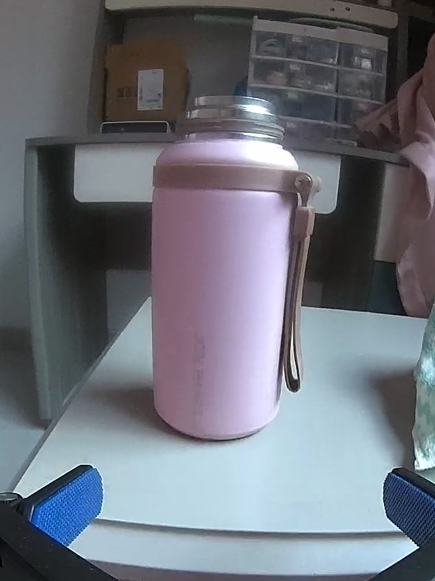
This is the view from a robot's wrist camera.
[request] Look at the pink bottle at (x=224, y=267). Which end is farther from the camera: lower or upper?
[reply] Lower
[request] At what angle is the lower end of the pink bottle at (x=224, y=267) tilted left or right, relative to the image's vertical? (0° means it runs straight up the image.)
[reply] 1 degree left
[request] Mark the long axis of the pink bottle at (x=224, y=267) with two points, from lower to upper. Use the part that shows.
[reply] (x=223, y=439) and (x=229, y=97)
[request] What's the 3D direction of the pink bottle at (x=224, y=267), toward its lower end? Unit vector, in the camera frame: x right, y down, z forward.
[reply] x=-0.01, y=0.97, z=0.22
